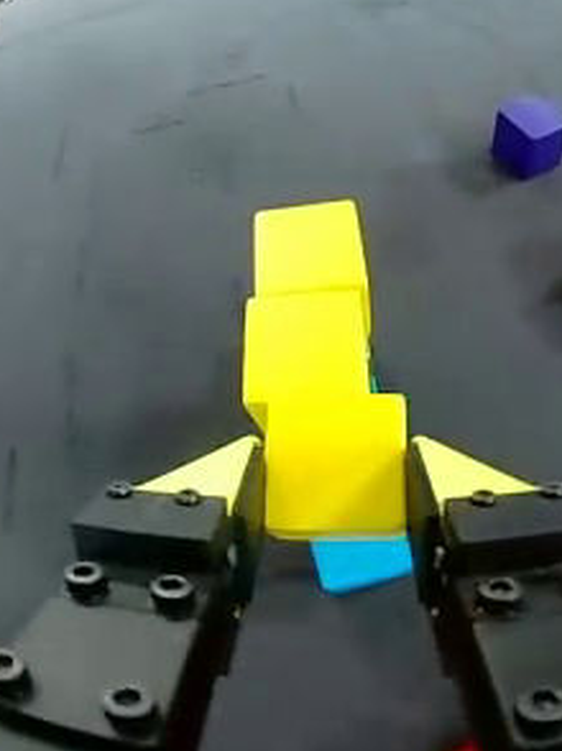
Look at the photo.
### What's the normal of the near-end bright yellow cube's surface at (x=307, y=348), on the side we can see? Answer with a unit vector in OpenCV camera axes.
(-0.18, -0.40, -0.90)

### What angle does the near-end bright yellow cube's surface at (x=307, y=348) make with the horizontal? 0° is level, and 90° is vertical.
1°

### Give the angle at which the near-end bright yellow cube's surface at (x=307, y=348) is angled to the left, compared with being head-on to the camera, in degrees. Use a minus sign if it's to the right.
9

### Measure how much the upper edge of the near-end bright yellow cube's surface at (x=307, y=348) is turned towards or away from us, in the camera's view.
away by 27°

